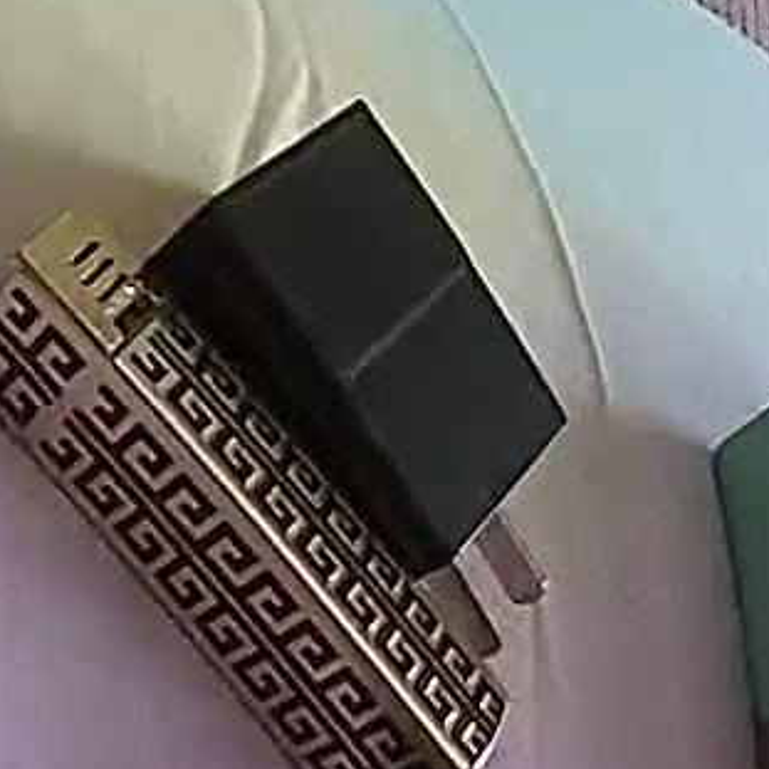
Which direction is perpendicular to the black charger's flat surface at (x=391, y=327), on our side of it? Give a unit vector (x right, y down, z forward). x=0.68, y=-0.38, z=-0.62
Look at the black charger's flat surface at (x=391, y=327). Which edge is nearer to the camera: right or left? Left.
